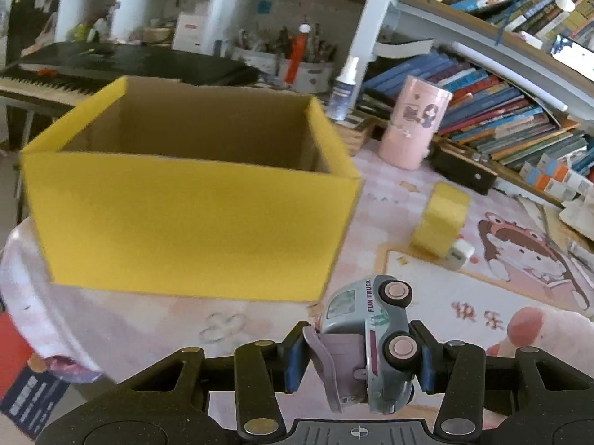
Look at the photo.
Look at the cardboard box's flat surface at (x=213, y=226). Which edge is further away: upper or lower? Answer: the lower edge
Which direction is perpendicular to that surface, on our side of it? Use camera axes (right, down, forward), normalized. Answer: (0.11, 0.60, -0.79)
